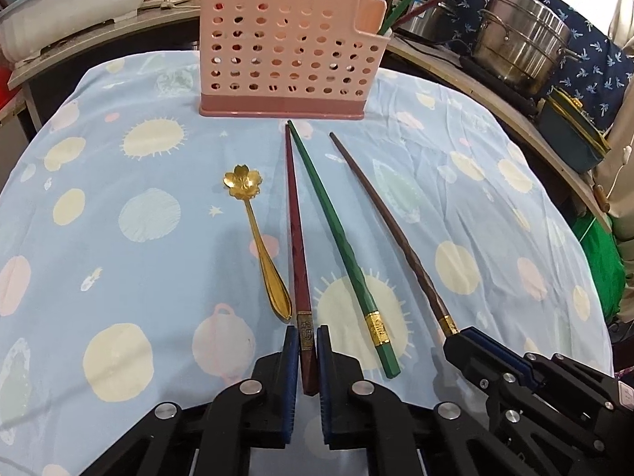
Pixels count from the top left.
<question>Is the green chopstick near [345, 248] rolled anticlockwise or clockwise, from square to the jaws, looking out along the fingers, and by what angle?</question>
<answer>22 deg anticlockwise</answer>
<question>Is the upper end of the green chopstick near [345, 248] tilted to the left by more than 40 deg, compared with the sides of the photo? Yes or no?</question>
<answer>no</answer>
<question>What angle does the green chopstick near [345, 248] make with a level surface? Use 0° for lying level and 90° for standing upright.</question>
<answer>1 deg</answer>
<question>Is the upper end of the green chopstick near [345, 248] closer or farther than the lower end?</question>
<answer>farther</answer>
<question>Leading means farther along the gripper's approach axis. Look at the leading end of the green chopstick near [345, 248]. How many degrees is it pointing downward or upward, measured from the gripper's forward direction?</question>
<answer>45 deg up</answer>
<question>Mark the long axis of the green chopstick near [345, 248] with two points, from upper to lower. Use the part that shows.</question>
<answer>[288, 121] and [395, 377]</answer>
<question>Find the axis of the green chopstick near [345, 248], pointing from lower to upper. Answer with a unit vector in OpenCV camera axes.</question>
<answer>x=-0.30, y=-0.80, z=0.52</answer>
